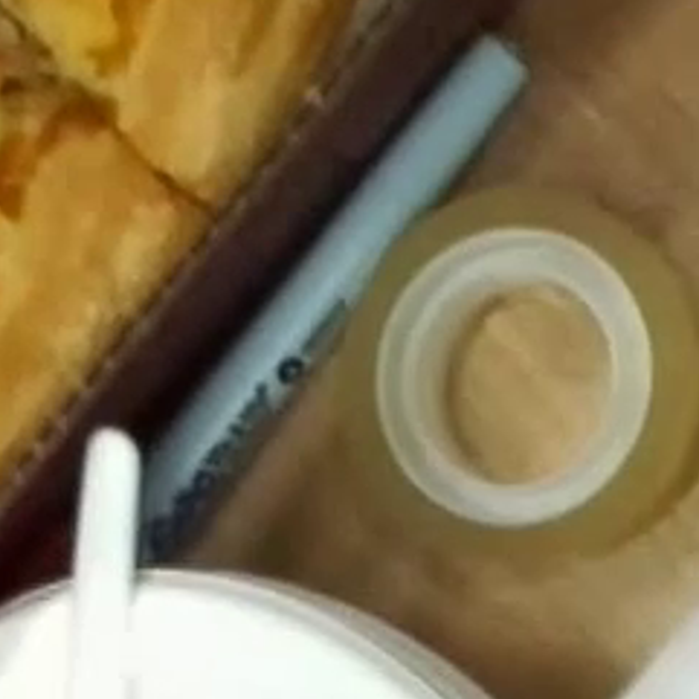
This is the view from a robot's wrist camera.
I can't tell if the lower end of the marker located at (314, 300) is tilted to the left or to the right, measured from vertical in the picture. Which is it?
To the left.

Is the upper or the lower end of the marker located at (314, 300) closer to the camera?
The upper end.

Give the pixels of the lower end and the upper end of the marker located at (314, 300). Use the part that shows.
(131, 543) and (506, 45)

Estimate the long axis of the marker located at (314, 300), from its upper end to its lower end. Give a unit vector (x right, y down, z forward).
x=-0.62, y=0.77, z=0.17

